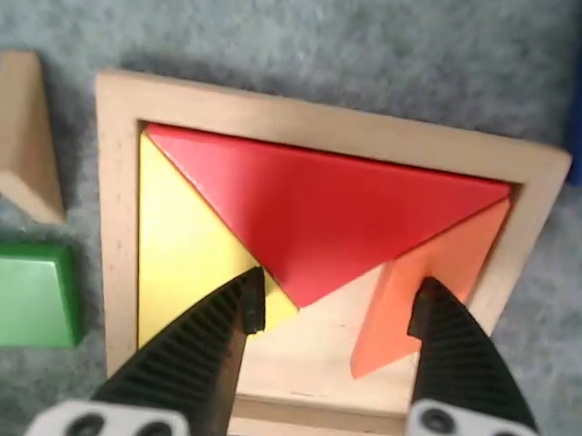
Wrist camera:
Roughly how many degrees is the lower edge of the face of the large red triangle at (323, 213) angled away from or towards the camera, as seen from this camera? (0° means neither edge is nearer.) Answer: 29 deg away
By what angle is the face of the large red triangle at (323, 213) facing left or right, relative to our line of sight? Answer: 0 deg
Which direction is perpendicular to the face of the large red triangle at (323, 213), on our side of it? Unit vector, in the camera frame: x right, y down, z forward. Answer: (-0.07, 0.49, -0.87)
